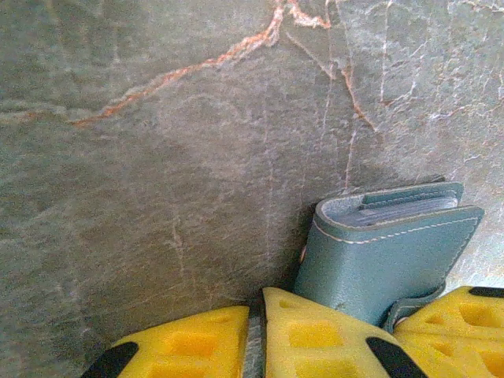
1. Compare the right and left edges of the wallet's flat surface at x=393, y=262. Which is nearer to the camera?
Left.
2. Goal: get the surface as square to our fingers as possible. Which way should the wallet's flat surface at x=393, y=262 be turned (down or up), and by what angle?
Turn it up by 5°.
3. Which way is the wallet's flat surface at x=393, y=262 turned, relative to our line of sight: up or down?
Down.
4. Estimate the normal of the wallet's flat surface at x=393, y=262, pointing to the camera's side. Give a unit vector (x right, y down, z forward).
[0.46, 0.44, -0.77]
